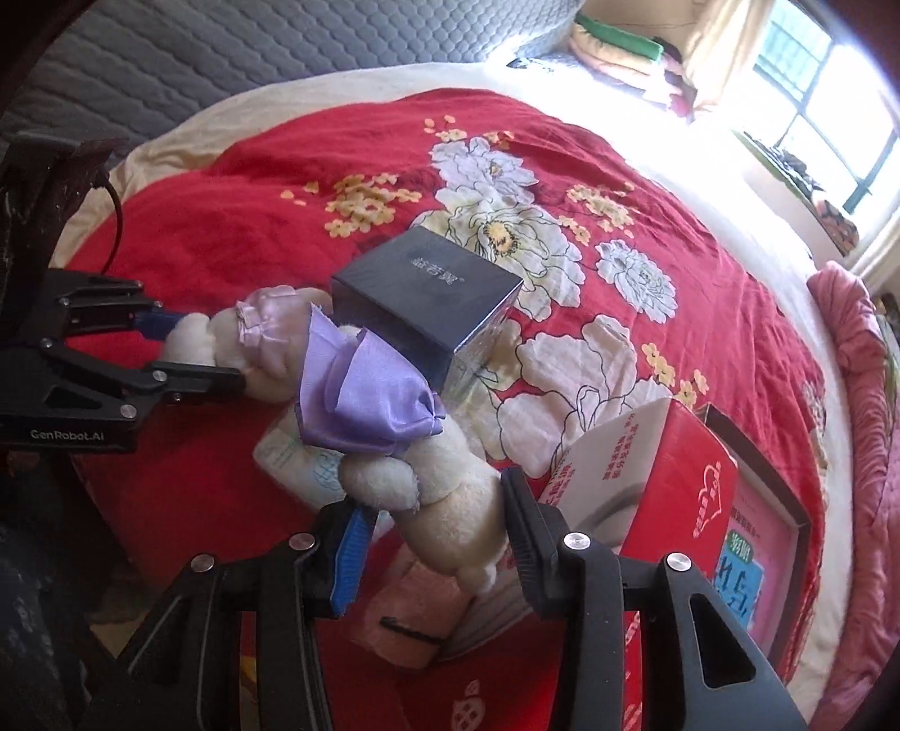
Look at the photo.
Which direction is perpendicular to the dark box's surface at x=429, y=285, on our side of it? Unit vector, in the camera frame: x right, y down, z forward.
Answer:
x=0.17, y=-0.59, z=-0.79
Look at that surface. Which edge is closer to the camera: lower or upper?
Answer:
Lower
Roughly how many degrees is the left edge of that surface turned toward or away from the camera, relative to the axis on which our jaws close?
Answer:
9 degrees toward
